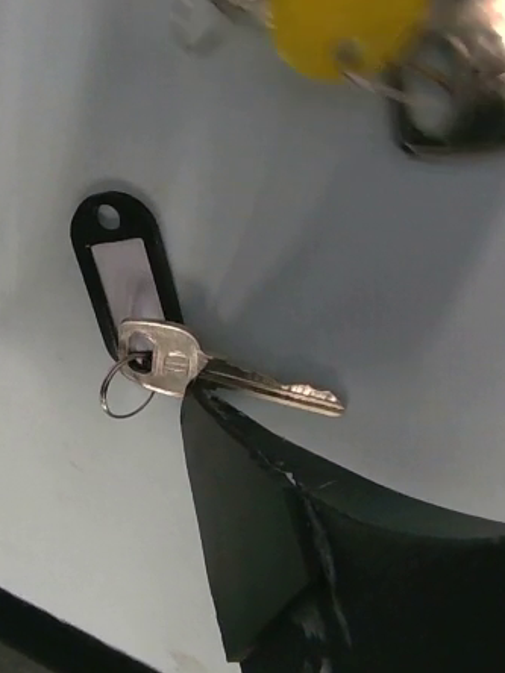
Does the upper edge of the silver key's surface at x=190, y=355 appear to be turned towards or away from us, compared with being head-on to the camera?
towards us
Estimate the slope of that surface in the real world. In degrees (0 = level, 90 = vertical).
5°
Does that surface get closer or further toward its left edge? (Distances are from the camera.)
further
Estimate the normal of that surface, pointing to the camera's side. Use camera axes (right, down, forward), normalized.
(-0.13, 0.49, -0.86)
